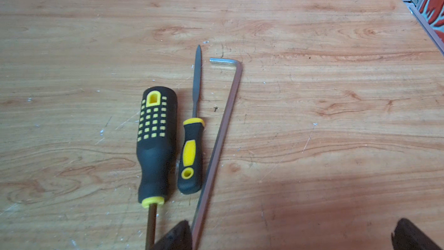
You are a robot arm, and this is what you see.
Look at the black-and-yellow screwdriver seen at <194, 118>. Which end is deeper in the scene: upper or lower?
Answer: upper
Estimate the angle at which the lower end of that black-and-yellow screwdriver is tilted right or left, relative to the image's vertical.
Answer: 4° left
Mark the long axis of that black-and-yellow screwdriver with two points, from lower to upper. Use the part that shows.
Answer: <188, 194> and <199, 45>
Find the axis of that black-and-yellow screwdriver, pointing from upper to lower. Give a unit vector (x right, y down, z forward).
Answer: (0.04, 0.73, -0.68)
